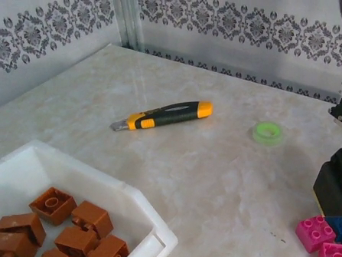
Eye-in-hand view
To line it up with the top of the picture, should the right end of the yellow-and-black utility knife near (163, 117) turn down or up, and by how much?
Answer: turn it down by 12 degrees
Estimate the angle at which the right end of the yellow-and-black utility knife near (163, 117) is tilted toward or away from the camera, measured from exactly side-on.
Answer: away by 2 degrees
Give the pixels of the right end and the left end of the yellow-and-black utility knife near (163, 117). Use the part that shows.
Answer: (212, 106) and (110, 127)
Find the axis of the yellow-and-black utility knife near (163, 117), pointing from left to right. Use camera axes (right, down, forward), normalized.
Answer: x=0.97, y=-0.23, z=0.05
